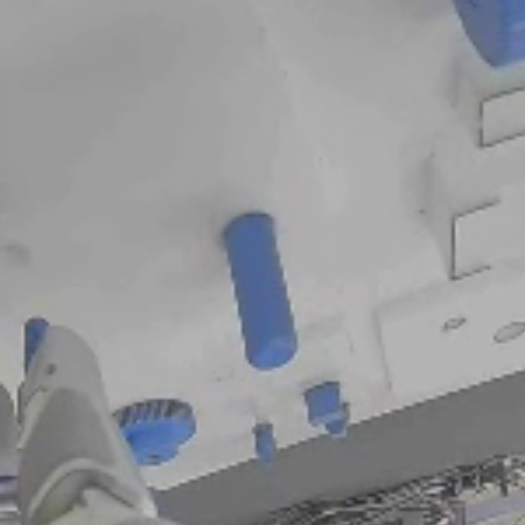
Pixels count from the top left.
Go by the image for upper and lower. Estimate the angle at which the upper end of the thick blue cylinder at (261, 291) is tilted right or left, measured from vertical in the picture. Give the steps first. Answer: Ends: upper (244, 214); lower (276, 367)
Result: left by 12°
